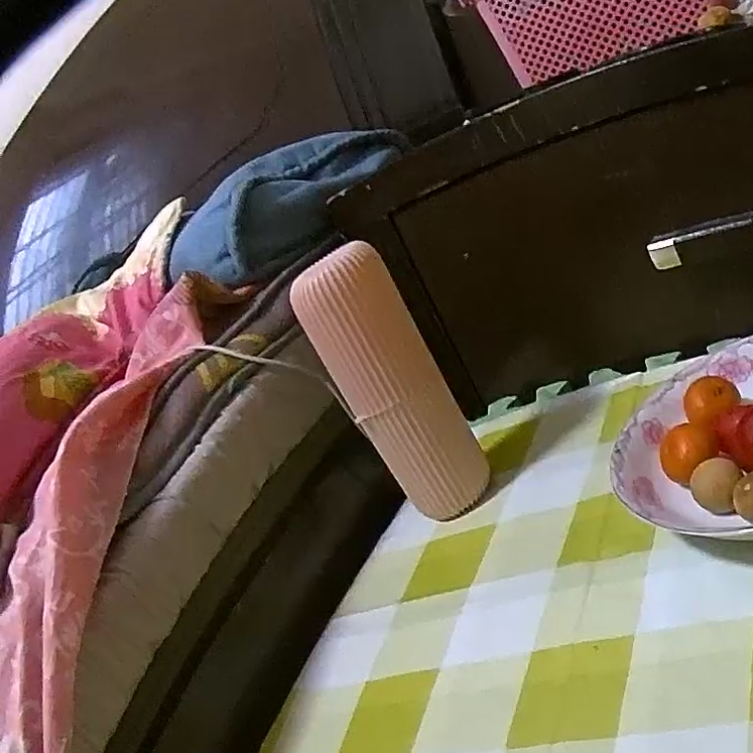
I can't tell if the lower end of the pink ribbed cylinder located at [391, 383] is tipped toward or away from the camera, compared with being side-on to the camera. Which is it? away
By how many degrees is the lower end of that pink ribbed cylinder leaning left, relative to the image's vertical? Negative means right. -29
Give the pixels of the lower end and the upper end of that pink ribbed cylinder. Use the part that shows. [465, 510] and [325, 256]
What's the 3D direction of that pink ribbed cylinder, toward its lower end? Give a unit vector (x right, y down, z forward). [0.50, 0.82, 0.28]
